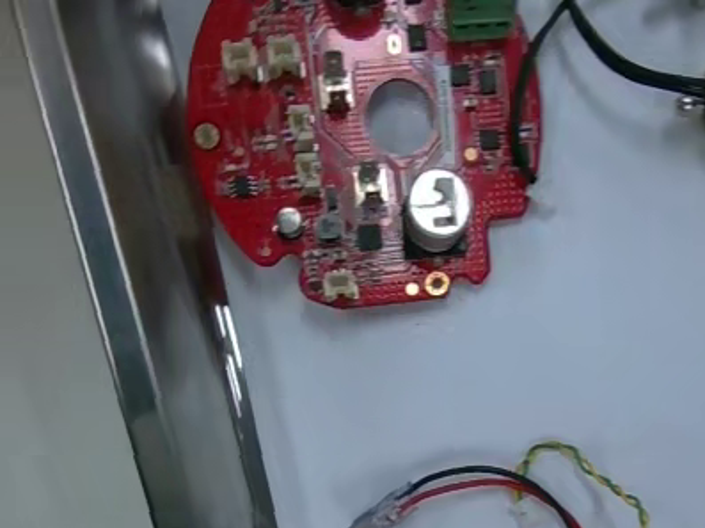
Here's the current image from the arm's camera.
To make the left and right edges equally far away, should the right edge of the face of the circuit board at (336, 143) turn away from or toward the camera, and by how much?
Turn it 2 degrees away from the camera.
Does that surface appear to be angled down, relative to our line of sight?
Nope.
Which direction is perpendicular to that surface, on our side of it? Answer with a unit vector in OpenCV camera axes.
(-0.01, -0.20, -0.98)
